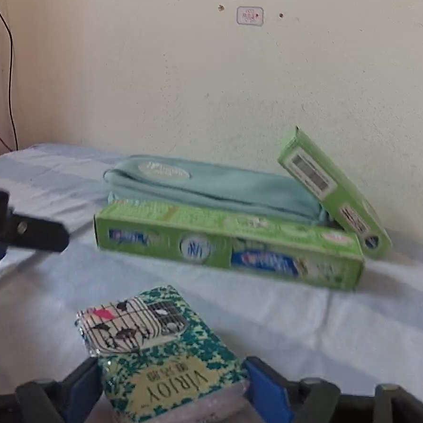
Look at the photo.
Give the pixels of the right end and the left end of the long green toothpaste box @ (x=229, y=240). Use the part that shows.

(x=363, y=266) and (x=94, y=221)

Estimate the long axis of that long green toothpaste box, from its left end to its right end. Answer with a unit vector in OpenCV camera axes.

[0.97, 0.14, -0.18]

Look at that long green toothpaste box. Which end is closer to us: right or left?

The right end.

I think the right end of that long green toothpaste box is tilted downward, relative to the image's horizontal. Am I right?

Yes.

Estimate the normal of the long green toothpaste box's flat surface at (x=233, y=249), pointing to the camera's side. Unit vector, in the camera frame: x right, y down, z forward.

[-0.21, 0.30, -0.93]

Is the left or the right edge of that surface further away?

The left edge.

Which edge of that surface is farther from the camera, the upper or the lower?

The lower edge.

